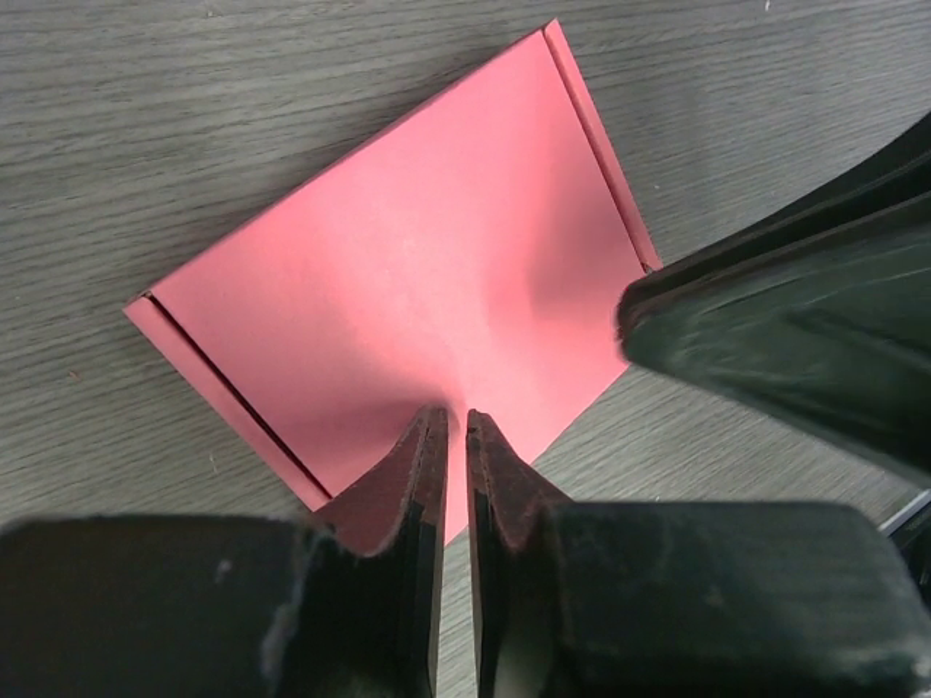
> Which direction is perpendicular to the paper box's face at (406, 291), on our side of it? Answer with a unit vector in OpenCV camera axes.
x=0.48, y=0.18, z=-0.86
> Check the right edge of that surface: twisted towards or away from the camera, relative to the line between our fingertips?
away
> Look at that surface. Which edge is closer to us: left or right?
left
